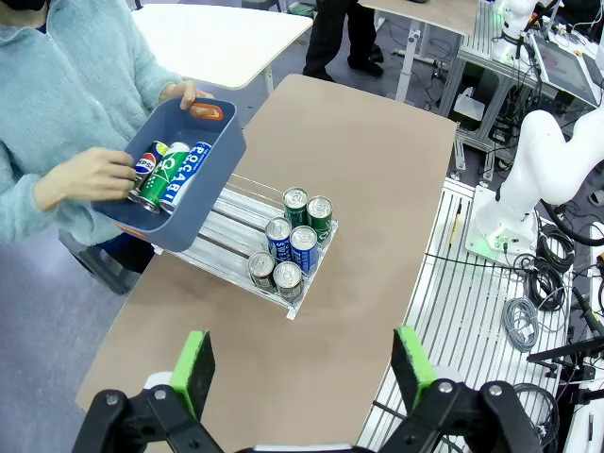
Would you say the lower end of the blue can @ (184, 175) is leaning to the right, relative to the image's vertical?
Nope
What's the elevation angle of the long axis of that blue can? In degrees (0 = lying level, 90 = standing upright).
0 deg
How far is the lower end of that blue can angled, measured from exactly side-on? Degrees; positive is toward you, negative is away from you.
25
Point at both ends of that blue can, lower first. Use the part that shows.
(163, 209) and (206, 142)
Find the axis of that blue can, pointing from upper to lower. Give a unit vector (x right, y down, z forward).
x=-0.34, y=0.83, z=-0.45
